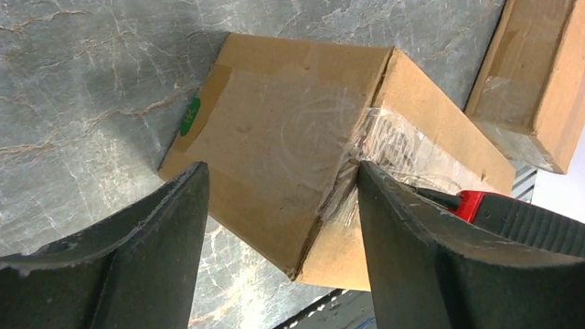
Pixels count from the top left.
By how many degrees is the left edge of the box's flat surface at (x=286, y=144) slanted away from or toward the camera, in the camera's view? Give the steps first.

Normal (right, down, forward): [-0.61, -0.31, -0.72]
Result: Away from the camera by 42°.

